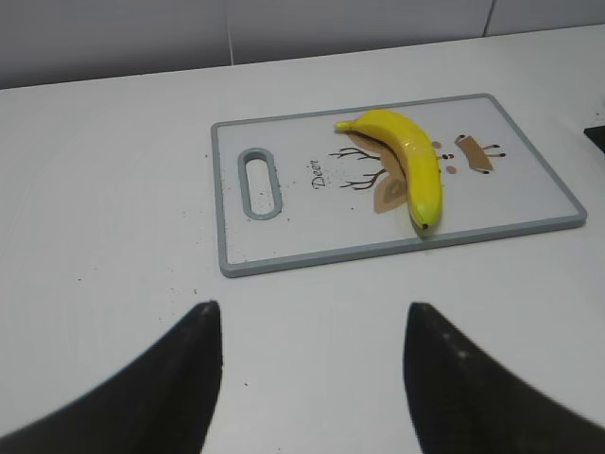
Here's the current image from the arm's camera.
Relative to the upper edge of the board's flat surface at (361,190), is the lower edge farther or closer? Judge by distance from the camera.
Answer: closer
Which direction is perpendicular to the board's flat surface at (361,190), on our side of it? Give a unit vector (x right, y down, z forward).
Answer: [-0.01, -0.65, -0.76]
